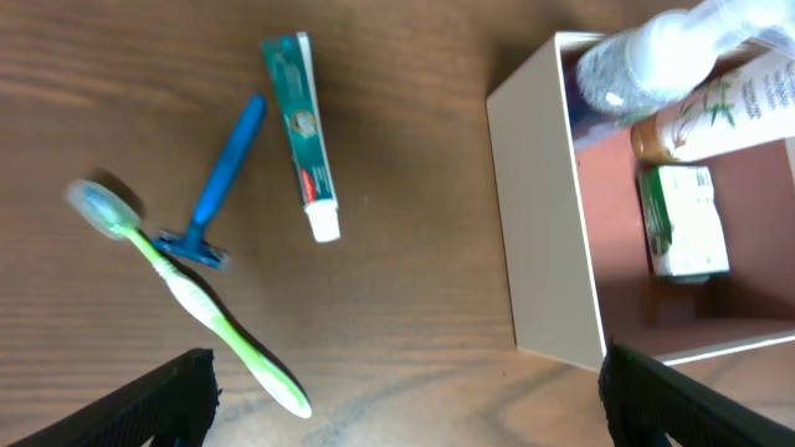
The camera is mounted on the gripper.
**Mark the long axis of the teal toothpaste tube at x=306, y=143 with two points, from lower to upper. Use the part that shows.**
x=326, y=242 and x=284, y=34

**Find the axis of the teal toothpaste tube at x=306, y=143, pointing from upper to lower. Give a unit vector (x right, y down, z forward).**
x=0.23, y=0.96, z=-0.17

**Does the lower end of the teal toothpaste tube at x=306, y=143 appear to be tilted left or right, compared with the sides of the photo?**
Right

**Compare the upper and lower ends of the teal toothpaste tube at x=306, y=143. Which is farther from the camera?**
Upper

